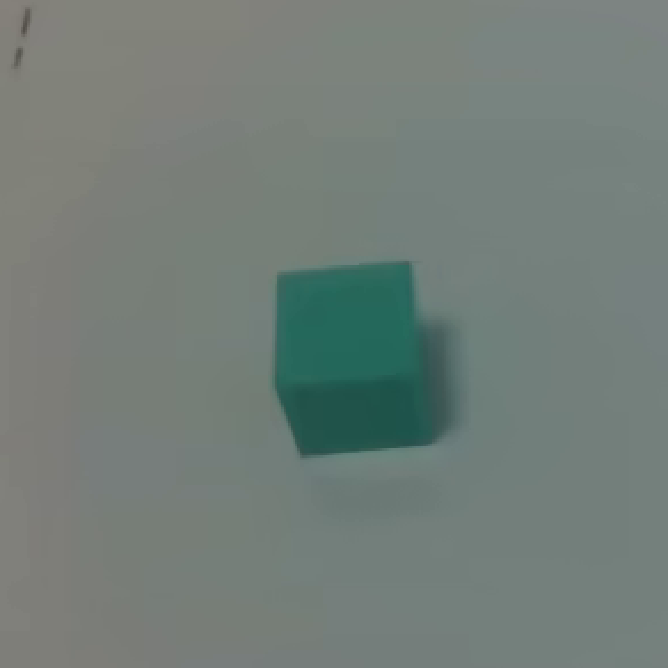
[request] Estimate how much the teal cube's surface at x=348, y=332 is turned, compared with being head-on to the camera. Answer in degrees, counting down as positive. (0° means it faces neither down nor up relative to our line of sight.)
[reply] -34
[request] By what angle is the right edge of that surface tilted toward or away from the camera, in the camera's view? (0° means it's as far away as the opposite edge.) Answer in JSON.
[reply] {"direction": "toward", "degrees": 11}
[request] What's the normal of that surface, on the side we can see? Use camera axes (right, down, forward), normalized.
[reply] x=-0.17, y=-0.55, z=-0.81
